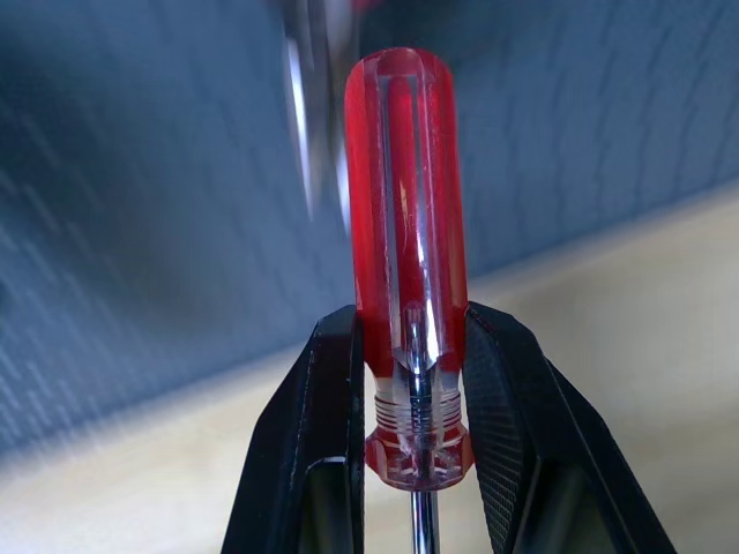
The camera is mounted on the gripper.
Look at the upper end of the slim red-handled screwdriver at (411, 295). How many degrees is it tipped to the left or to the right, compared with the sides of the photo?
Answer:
to the left by 4 degrees
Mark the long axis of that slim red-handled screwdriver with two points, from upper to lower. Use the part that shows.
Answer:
(395, 48) and (427, 553)
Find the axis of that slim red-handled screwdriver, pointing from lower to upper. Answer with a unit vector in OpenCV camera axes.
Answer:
[-0.07, -1.00, -0.05]
